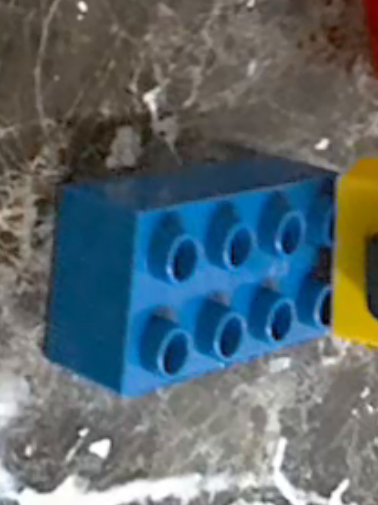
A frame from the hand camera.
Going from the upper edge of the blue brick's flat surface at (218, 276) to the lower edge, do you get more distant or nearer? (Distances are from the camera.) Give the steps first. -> Normal (right, down, forward): x=0.76, y=0.26, z=-0.59
Result: More distant
